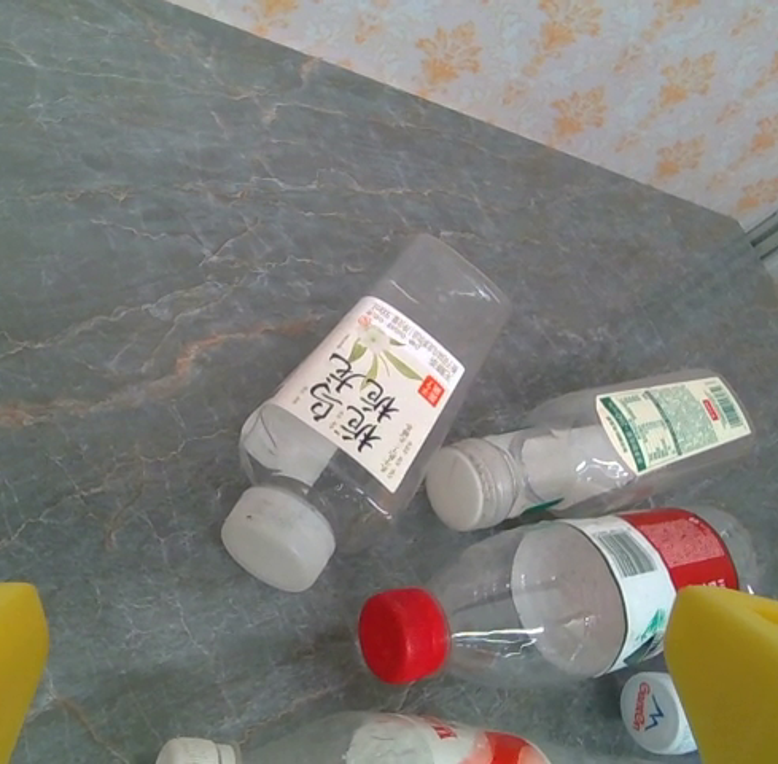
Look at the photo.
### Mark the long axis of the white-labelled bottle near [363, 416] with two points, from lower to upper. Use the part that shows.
[257, 577] and [467, 258]

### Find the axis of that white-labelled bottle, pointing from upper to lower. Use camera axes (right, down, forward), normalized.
[-0.42, 0.65, -0.63]

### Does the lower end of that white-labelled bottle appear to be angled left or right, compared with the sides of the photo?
Left

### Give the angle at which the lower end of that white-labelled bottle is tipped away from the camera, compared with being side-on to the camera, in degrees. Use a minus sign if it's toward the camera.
-39

